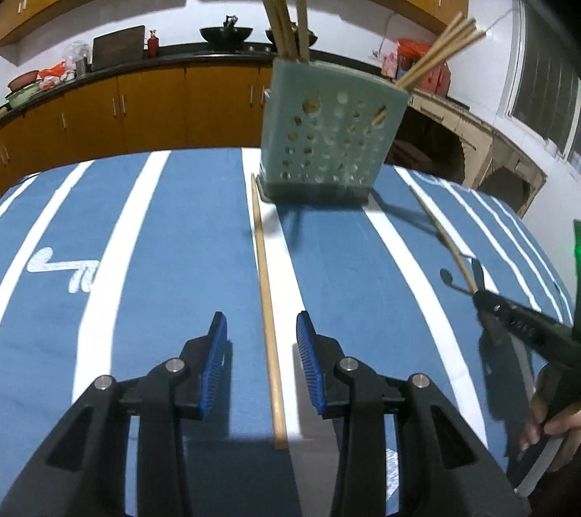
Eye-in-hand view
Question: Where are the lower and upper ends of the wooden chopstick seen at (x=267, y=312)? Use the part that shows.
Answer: (x=282, y=449) and (x=252, y=174)

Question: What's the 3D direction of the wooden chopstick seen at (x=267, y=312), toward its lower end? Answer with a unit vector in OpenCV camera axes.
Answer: x=0.16, y=0.75, z=-0.65

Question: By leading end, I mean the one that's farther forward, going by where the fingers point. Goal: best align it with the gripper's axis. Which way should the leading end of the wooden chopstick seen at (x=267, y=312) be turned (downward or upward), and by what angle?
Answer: turn it 33° downward

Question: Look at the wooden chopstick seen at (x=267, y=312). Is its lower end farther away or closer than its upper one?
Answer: closer

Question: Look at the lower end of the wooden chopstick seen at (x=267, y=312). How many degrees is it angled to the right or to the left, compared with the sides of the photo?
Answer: 6° to the right

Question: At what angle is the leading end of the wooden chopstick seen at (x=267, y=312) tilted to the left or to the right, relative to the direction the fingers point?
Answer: 5° to the left

